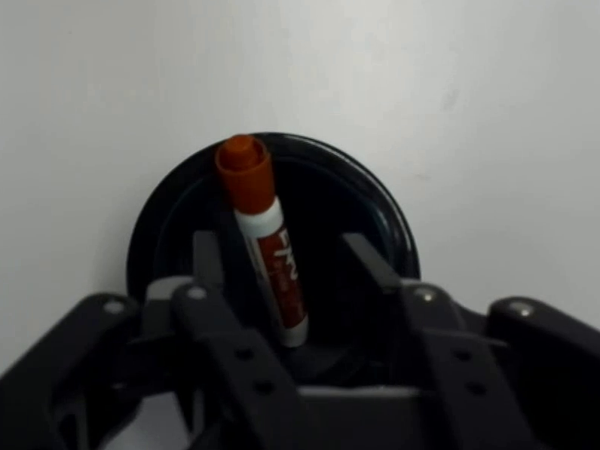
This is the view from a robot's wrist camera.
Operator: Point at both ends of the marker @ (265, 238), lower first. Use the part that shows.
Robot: (298, 345) and (234, 135)
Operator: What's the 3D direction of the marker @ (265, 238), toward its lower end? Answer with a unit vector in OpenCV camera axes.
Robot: [0.16, 0.68, 0.72]
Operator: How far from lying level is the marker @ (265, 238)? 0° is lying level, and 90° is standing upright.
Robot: 45°
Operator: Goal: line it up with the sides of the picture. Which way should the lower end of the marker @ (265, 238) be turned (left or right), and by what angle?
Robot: Turn it left by 17°
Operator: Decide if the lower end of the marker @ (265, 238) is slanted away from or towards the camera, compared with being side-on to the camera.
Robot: Away
